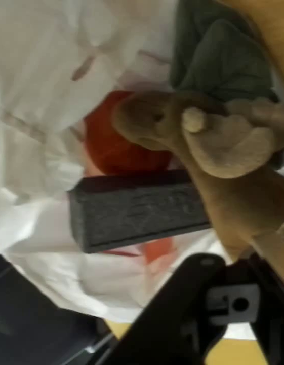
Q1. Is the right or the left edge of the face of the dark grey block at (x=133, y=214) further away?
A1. right

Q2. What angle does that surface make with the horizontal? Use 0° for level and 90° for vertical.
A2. 55 deg

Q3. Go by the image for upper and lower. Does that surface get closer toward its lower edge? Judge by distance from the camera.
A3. no

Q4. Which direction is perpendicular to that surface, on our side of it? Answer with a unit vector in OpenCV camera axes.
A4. [0.25, 0.35, -0.91]

